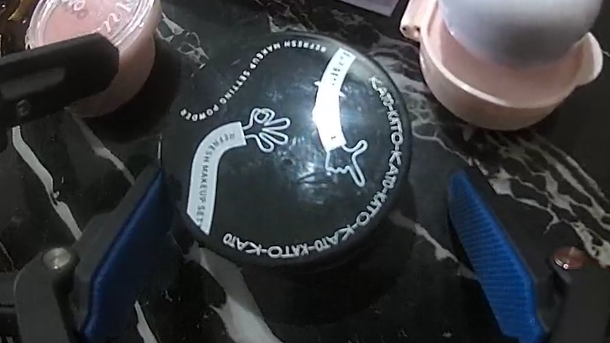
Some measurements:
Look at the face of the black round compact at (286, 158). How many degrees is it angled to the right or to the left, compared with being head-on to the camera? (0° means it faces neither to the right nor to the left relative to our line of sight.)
left by 10°
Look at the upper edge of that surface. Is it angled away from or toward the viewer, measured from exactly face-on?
away
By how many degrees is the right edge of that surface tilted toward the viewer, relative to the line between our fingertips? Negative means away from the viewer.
7
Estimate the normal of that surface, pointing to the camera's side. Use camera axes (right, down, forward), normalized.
x=-0.13, y=-0.30, z=-0.95
